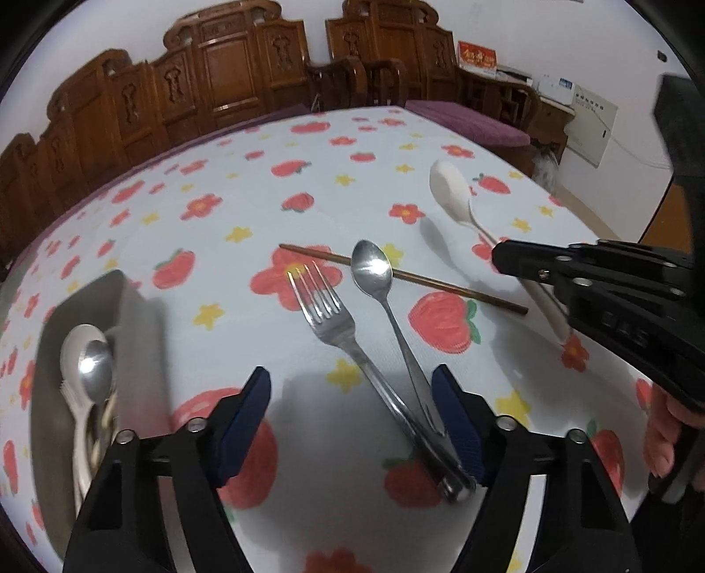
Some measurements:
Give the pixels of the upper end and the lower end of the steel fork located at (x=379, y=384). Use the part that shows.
(x=295, y=267) and (x=467, y=496)
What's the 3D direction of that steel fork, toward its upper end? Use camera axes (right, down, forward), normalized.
(-0.54, -0.63, 0.56)
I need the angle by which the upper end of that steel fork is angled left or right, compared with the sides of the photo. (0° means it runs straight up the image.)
left by 37 deg
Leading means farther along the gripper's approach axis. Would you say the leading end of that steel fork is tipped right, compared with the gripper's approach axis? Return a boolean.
false
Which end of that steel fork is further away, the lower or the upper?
the upper end
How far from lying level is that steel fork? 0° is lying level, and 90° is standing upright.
1 deg
